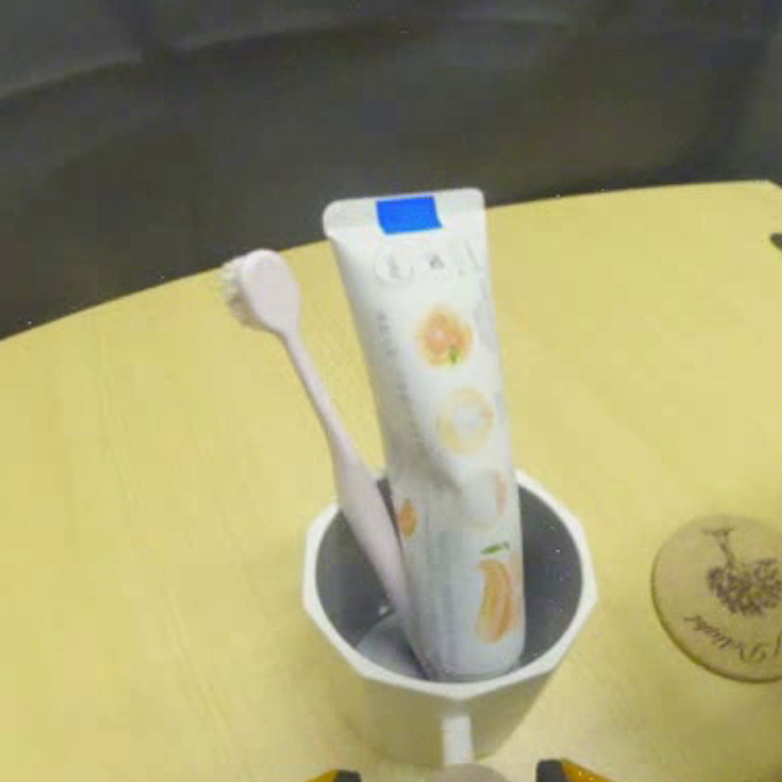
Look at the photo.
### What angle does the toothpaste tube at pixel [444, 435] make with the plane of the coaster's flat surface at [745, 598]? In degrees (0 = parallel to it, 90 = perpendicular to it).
57°.

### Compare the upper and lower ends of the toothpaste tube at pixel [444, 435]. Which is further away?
The lower end.

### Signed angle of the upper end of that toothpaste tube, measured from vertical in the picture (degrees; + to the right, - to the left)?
-9

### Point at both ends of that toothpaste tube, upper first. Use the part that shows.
[403, 192] and [483, 678]

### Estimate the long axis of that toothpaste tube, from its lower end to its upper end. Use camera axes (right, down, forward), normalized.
(-0.16, -0.97, -0.17)

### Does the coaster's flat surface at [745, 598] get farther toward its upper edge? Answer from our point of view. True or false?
True.

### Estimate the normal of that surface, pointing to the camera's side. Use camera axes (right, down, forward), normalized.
(-0.01, -0.74, -0.67)

